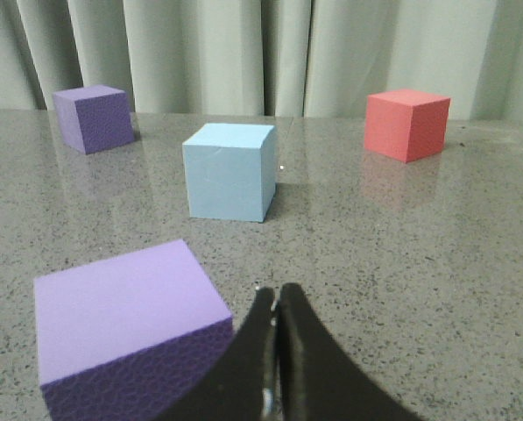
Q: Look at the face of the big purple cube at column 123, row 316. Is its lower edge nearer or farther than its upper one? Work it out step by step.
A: Normal (right, down, forward): x=-0.02, y=-0.89, z=-0.46
Result: nearer
